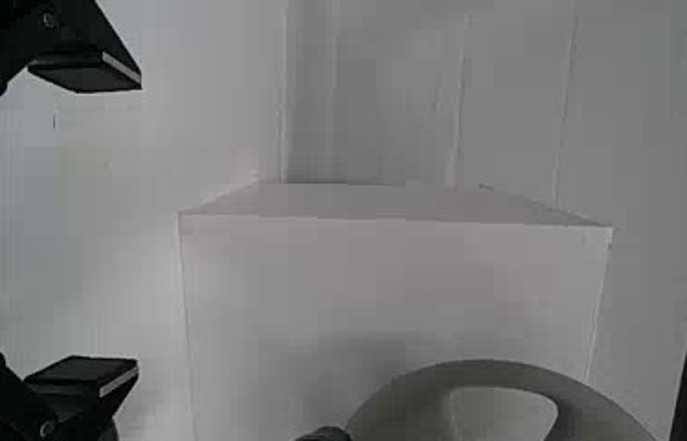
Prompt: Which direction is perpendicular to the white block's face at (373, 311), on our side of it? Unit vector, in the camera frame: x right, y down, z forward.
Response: (-0.02, 0.19, -0.98)

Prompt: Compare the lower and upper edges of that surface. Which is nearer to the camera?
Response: upper

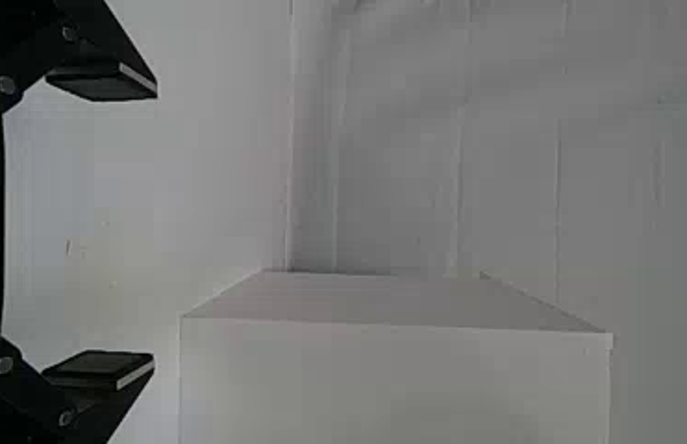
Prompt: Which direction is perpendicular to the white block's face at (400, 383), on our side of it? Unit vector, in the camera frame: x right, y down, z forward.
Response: (-0.03, 0.01, -1.00)

